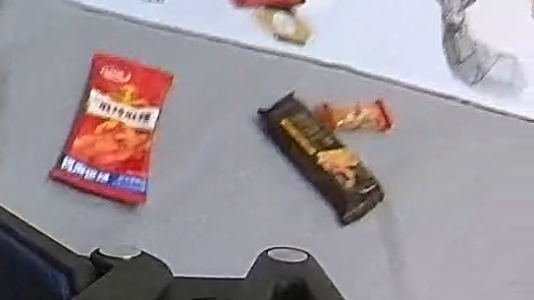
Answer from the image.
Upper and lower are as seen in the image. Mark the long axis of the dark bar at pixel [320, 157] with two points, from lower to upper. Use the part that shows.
[368, 217] and [270, 98]
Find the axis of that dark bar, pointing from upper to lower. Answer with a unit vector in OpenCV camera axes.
[0.62, 0.68, -0.40]
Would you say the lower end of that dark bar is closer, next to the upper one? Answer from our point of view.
Yes.
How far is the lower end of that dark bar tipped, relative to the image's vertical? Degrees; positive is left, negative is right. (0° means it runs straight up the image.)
-40
